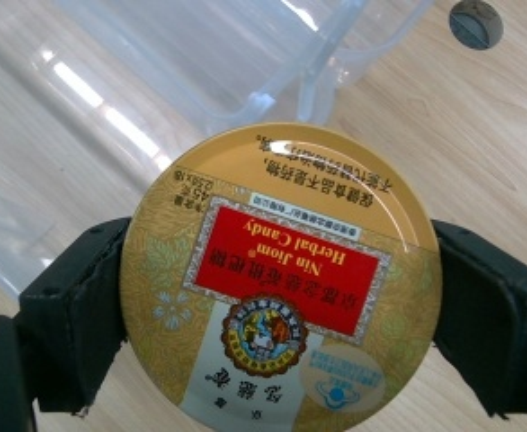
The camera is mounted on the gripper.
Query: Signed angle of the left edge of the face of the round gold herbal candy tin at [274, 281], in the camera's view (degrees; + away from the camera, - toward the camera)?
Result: -4
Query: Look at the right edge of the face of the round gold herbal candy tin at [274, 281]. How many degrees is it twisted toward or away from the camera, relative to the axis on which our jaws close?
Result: Toward by 1 degree
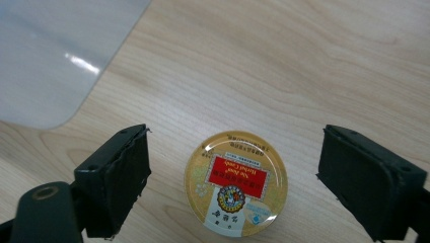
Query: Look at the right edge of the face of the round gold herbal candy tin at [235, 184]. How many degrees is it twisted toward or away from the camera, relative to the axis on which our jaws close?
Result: Toward by 1 degree
